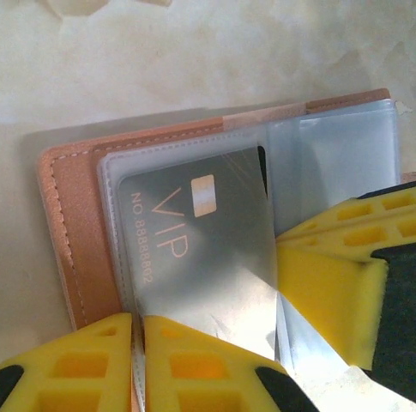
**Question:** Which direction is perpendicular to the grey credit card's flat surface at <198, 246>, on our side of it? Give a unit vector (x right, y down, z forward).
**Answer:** x=0.62, y=0.09, z=-0.78

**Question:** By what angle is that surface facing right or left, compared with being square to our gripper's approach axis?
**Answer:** right by 29°

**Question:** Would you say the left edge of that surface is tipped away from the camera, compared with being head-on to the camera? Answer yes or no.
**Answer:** no

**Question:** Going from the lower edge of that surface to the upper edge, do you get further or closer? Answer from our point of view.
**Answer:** closer

